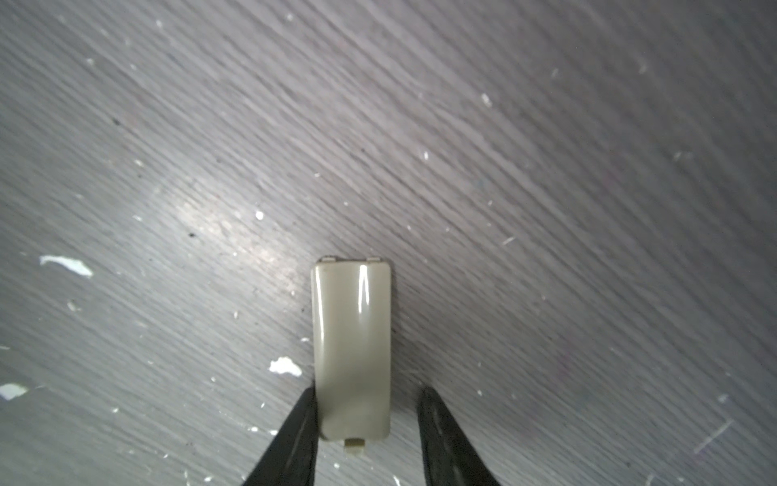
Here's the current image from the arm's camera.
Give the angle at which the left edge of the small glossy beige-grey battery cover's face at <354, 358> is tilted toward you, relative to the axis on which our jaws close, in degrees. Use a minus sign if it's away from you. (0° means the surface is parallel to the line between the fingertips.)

0

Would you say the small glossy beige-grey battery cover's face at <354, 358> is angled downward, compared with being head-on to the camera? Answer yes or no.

yes

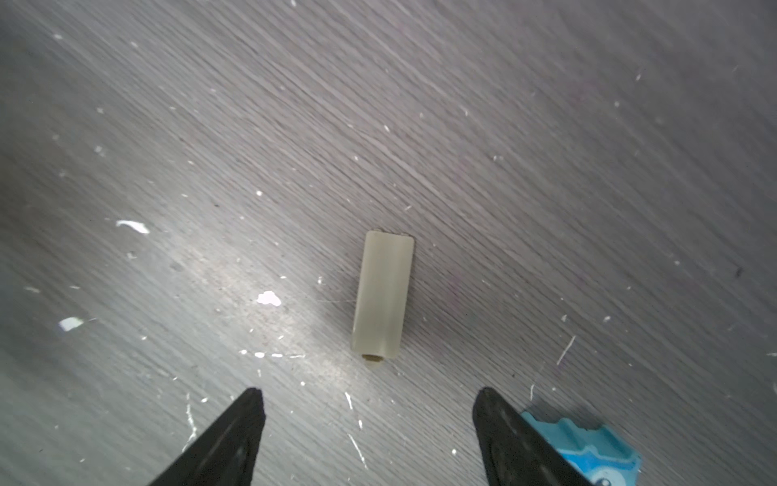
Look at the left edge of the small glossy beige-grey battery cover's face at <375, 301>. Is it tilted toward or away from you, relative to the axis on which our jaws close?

away

